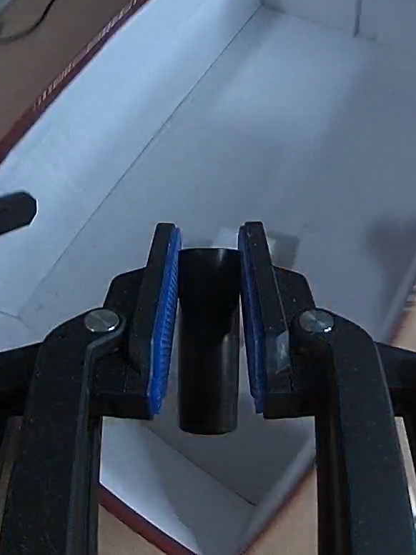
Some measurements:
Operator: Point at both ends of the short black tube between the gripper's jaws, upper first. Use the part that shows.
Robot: [213, 248] and [207, 435]
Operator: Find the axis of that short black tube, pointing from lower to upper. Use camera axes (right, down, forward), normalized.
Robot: (0.03, -0.99, -0.12)
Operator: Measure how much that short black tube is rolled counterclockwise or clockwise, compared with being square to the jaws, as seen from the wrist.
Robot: 2 degrees clockwise.
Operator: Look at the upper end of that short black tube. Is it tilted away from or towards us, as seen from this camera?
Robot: Towards us.
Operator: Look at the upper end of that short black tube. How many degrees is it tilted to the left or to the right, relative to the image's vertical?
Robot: 2 degrees to the right.
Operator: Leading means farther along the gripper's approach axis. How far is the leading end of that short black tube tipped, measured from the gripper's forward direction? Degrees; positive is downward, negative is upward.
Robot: -62
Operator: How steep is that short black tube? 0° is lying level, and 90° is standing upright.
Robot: 21 degrees.
